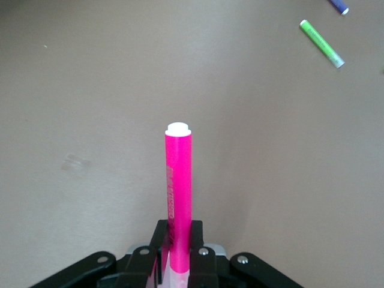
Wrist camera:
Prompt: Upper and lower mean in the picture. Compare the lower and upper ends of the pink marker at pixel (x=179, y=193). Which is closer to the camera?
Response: the upper end

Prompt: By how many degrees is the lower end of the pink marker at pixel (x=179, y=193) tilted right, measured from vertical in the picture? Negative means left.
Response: 1

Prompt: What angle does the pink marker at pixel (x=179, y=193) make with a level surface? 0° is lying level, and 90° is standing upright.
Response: 38 degrees

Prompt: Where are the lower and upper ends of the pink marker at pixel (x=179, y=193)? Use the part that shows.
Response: (x=180, y=273) and (x=178, y=122)

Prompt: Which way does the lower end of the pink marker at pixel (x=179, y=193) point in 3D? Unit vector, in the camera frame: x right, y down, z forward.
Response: x=-0.01, y=0.96, z=0.29

